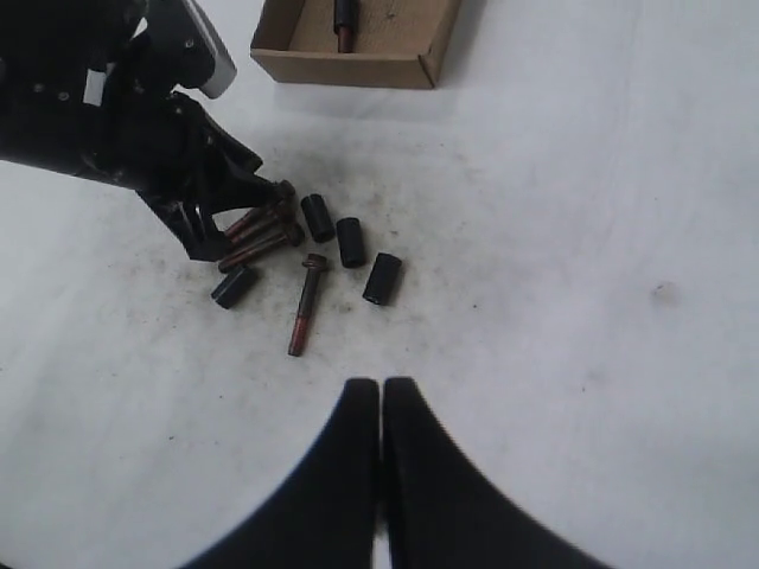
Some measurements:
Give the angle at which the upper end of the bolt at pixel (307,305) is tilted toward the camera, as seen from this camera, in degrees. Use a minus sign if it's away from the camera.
-5

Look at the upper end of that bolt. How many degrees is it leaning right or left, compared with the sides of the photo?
13 degrees right

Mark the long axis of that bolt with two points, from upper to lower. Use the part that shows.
(319,255) and (294,356)

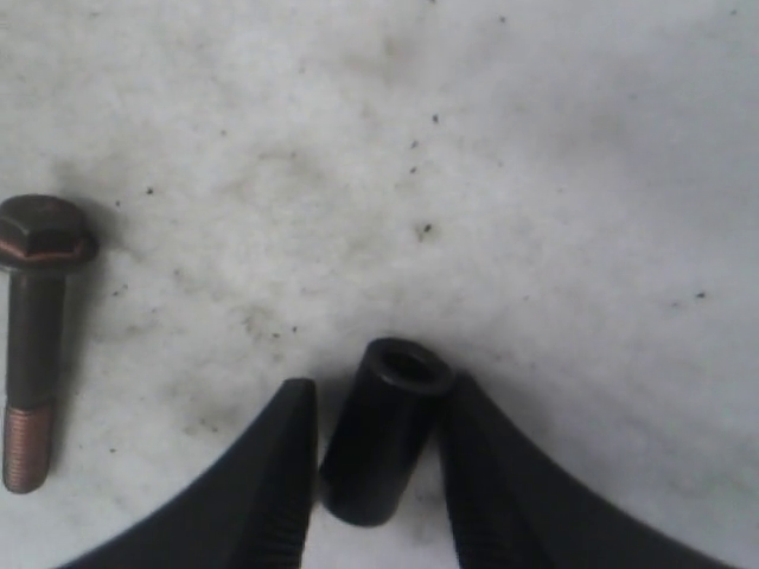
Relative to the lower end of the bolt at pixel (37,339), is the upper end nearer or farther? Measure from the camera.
nearer

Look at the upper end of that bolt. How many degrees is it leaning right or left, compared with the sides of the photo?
4 degrees right

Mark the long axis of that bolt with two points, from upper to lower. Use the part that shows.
(48,195) and (27,492)

